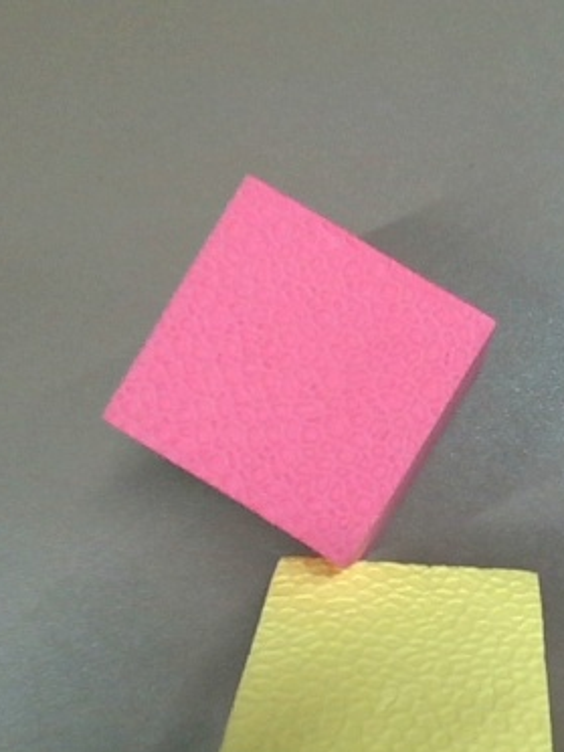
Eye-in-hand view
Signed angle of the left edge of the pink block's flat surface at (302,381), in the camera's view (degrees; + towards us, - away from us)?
-12

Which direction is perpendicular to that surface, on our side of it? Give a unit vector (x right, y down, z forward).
(-0.22, -0.16, -0.96)

